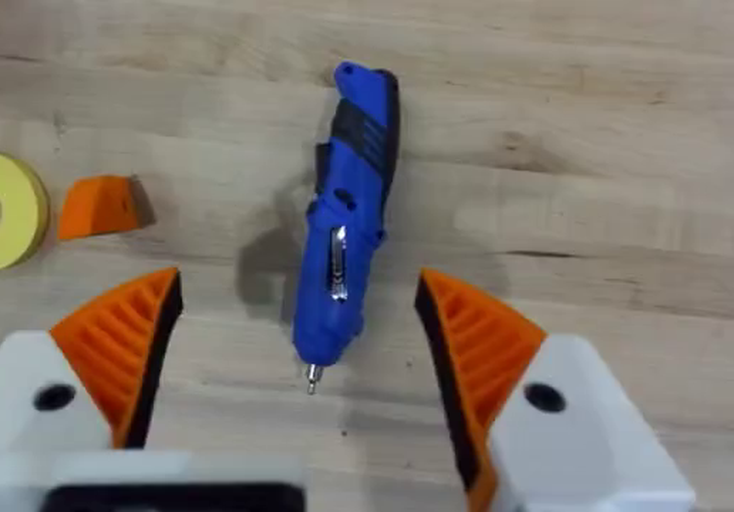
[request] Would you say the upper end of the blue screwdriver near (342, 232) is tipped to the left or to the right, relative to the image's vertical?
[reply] Right
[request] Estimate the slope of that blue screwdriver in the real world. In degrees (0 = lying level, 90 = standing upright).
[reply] 3 deg
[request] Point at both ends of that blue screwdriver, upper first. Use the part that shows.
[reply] (378, 67) and (307, 392)
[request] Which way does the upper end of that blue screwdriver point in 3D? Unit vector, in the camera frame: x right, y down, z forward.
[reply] (0.21, -0.98, -0.02)
